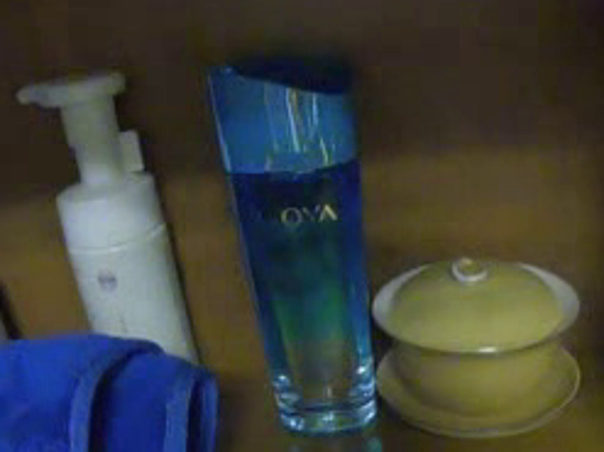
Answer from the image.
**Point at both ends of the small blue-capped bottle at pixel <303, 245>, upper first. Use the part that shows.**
<277, 59> and <335, 432>

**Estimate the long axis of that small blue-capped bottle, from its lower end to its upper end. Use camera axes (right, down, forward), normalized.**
[-0.13, -0.90, -0.41]

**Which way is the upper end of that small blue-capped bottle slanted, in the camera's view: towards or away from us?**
Towards

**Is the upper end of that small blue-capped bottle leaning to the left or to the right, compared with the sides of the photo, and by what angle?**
9° left

